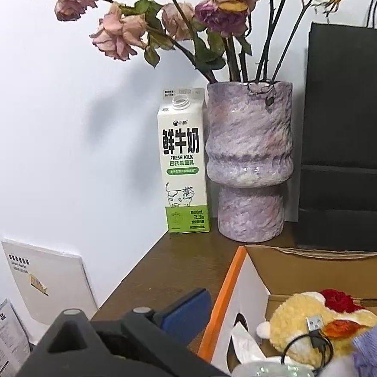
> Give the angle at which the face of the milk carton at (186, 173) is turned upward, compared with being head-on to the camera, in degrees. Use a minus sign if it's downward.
-15
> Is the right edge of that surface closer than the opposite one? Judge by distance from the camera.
yes
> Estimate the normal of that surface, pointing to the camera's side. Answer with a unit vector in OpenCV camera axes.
x=-0.16, y=0.30, z=-0.94
